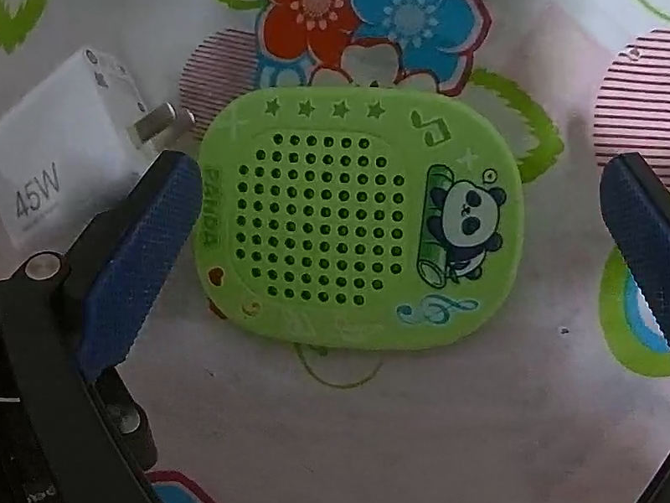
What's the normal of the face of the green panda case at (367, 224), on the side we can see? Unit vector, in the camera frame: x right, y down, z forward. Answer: [-0.19, 0.16, -0.97]
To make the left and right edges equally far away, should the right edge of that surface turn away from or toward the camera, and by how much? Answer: Turn it away from the camera by 7°
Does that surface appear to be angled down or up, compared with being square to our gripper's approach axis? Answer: Up
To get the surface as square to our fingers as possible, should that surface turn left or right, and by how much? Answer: Turn it right by 5°
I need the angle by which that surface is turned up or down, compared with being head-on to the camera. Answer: Down by 6°
